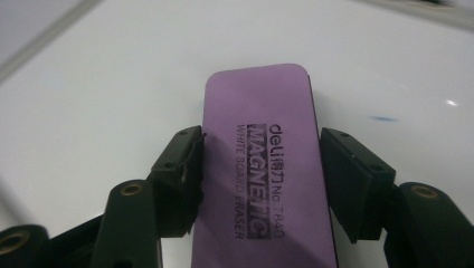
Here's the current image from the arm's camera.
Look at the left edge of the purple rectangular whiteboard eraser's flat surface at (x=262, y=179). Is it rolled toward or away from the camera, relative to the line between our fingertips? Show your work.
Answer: Normal (right, down, forward): x=-0.16, y=-0.40, z=-0.90
Line between the fingertips: x=1.00, y=0.01, z=0.01
Result: Away from the camera
